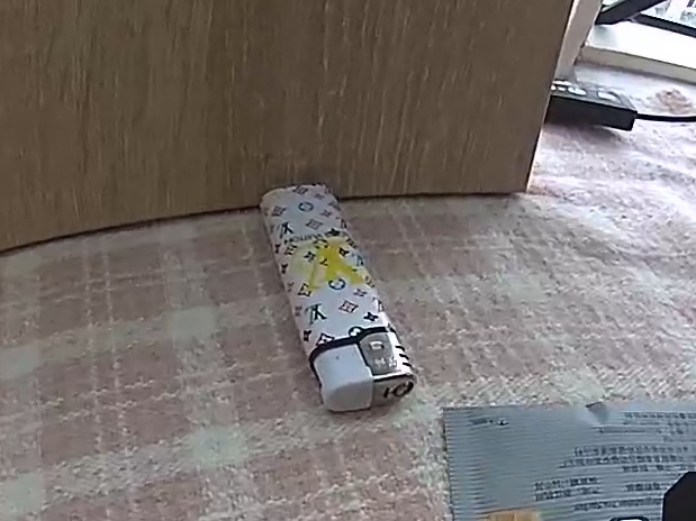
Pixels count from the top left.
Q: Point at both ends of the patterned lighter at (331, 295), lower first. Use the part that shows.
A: (372, 409) and (292, 182)
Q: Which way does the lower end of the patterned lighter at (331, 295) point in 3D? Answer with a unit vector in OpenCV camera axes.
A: (0.25, 0.64, -0.73)
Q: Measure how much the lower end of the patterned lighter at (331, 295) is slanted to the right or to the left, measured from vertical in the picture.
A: 19 degrees right.
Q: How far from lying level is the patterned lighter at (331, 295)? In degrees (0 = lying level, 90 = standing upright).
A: 0 degrees.
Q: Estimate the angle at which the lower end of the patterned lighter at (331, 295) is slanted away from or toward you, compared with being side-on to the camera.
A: 46 degrees toward.
